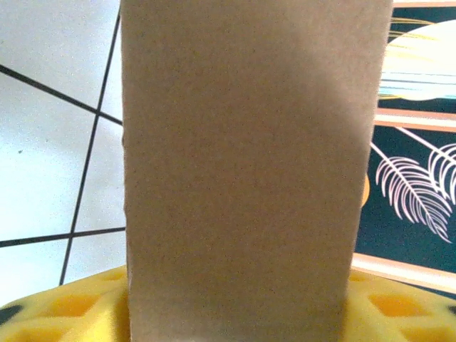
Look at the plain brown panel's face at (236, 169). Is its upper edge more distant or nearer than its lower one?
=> nearer
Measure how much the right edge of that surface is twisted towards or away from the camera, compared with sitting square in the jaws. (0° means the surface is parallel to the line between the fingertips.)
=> 2° away
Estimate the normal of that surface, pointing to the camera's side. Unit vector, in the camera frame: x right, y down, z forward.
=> x=0.04, y=0.20, z=-0.98
